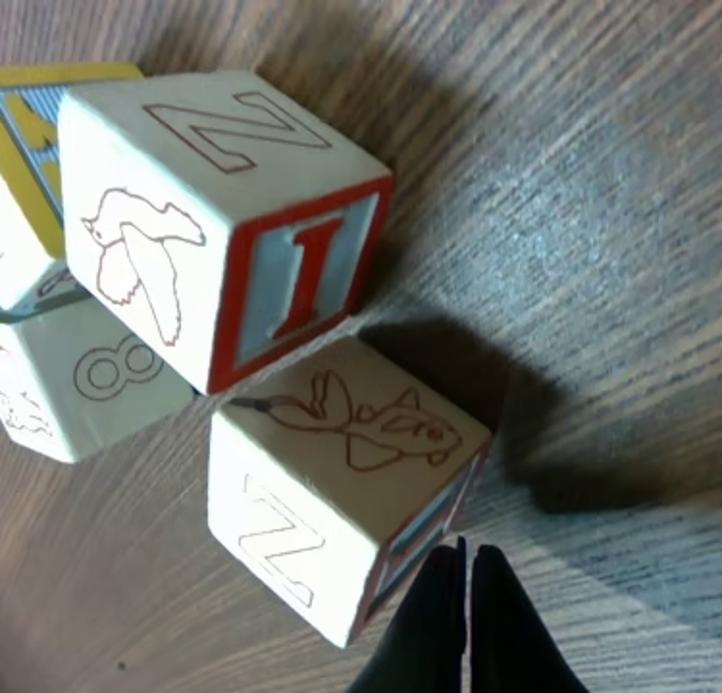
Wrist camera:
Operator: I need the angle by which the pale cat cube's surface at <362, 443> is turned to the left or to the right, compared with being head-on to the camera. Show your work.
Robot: Normal (right, down, forward): x=0.19, y=-0.74, z=-0.65
Result: 14° right
